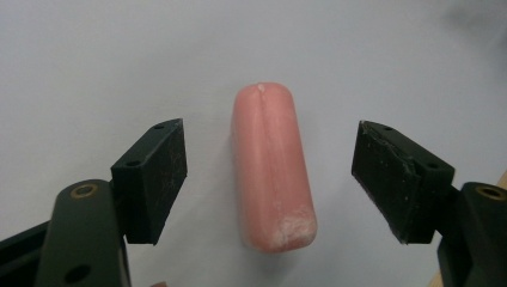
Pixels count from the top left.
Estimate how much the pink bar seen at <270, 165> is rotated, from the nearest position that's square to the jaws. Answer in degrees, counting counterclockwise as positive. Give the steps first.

Ends: upper <259, 83>; lower <282, 251>
Axis, lower to upper (right, down, forward): x=-0.11, y=-0.94, z=0.33
Fingers: x=0.00, y=-0.30, z=0.95
Result: 8

